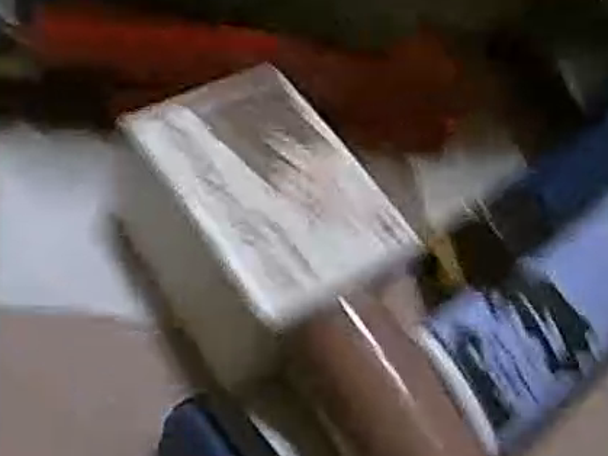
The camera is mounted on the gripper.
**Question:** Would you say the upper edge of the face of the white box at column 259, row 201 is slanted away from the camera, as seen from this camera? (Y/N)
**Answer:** Y

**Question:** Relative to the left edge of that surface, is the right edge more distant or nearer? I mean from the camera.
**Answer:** more distant

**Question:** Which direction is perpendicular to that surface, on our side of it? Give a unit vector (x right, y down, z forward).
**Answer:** [0.31, -0.57, -0.76]

